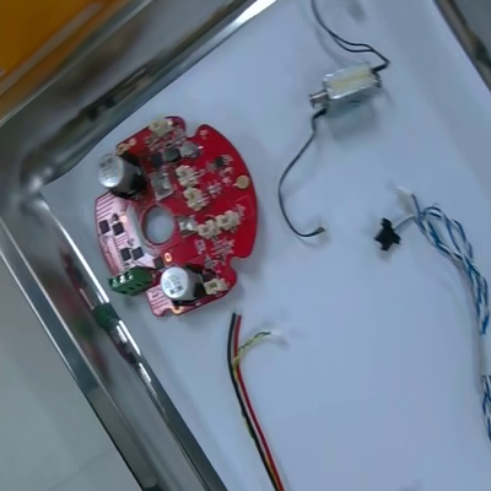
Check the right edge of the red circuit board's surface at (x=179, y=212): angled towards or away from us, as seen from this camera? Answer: towards
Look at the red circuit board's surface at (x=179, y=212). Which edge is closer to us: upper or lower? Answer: lower
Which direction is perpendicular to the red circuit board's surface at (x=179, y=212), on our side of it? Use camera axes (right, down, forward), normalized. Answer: (-0.41, -0.10, -0.91)
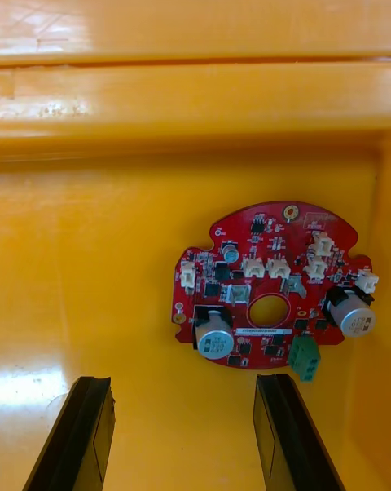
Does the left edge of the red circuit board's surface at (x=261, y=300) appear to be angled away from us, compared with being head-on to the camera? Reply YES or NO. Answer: NO
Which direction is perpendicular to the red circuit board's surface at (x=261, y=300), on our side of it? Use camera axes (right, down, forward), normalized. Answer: (0.11, 0.42, -0.90)
